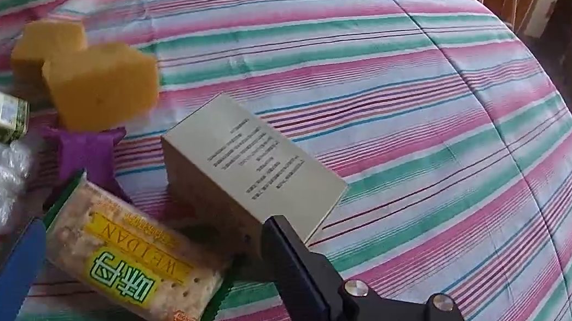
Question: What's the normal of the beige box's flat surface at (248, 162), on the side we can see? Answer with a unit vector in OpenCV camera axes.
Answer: x=0.20, y=-0.56, z=-0.81

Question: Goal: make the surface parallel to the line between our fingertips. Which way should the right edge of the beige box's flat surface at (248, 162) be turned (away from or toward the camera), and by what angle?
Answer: Turn it away from the camera by 7°

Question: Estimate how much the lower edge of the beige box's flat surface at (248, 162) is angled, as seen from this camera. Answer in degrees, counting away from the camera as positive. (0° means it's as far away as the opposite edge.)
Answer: -34

